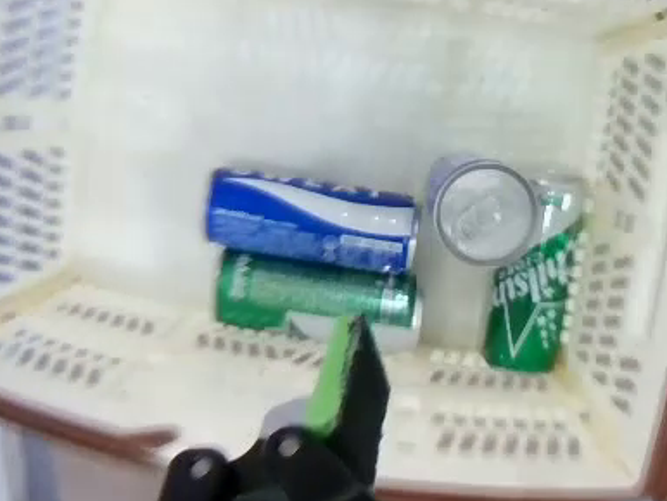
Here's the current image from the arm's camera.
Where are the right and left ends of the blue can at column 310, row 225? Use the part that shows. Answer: column 414, row 244 and column 206, row 204
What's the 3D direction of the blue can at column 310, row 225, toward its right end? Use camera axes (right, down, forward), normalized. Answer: x=0.98, y=0.17, z=-0.08
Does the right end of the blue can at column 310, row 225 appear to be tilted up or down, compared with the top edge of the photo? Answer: down
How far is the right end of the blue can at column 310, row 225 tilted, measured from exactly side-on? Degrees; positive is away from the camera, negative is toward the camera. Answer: -7
